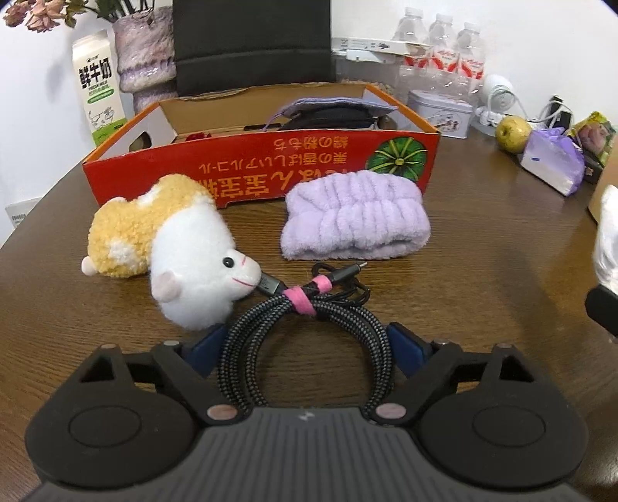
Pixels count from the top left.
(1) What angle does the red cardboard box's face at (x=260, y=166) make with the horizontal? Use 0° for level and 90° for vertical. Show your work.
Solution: Normal (right, down, forward): (0.12, 0.71, -0.69)
Up: (0.00, -0.73, -0.68)
Result: 87°.
